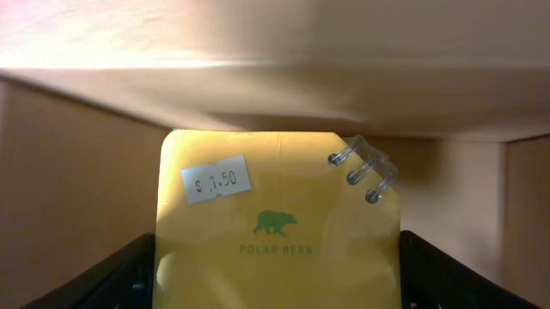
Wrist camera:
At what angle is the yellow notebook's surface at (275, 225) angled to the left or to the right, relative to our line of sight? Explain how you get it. Normal (right, down, forward): x=0.01, y=-0.22, z=-0.98
Result: right by 1 degree
